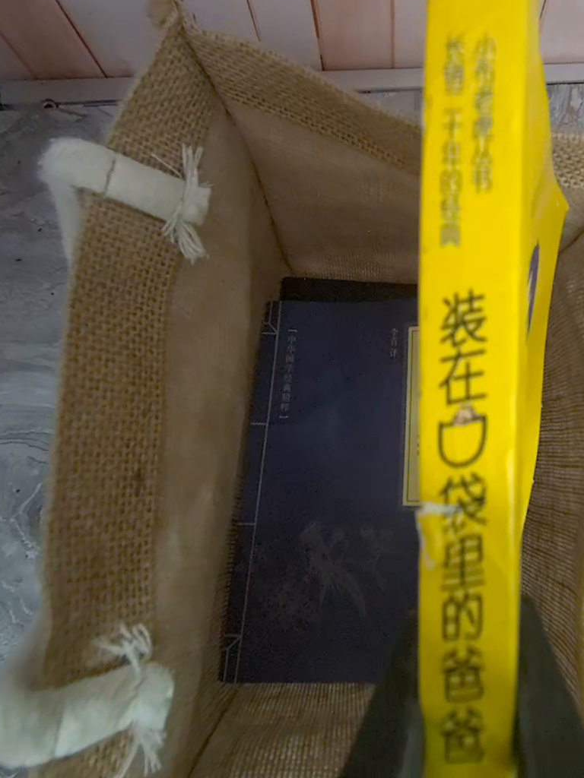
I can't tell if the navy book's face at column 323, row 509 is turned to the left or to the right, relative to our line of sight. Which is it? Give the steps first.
Normal (right, down, forward): x=-0.20, y=-0.20, z=-0.96
Result: Left
